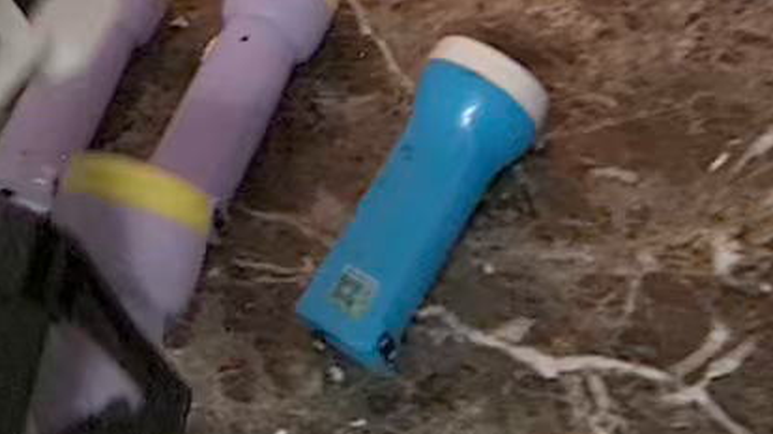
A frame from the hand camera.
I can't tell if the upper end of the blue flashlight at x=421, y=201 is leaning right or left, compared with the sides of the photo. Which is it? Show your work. Ends: upper x=506, y=56; lower x=335, y=348
Result: Right.
